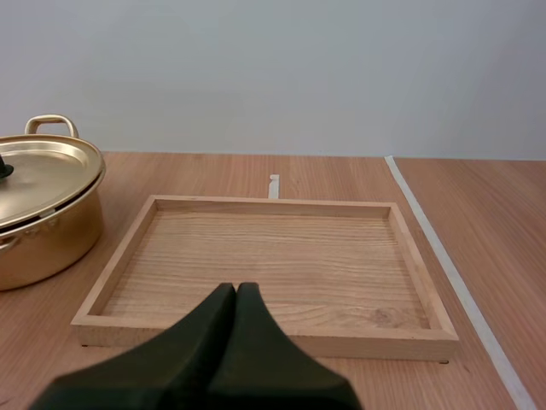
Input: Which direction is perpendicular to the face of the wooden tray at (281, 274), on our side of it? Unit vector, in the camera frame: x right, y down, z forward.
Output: [0.01, -0.81, -0.58]
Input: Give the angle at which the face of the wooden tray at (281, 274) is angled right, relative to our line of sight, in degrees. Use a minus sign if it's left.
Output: 2
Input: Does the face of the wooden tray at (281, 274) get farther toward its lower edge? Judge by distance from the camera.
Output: no
